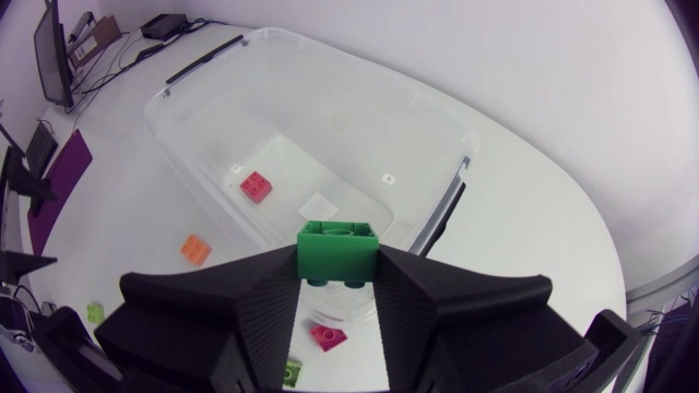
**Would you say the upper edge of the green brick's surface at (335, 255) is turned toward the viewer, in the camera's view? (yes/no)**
yes

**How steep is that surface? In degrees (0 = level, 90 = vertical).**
31°

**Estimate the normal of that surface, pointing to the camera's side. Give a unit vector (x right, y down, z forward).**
x=0.02, y=0.08, z=-1.00

